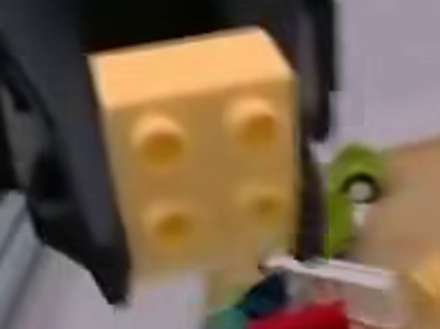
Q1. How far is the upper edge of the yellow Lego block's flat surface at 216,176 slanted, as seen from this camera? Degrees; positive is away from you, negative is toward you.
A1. -25

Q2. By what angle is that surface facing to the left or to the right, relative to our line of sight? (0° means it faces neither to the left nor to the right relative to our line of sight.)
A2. 15° right

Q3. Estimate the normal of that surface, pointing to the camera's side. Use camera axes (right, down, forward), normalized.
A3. x=0.23, y=0.40, z=-0.89

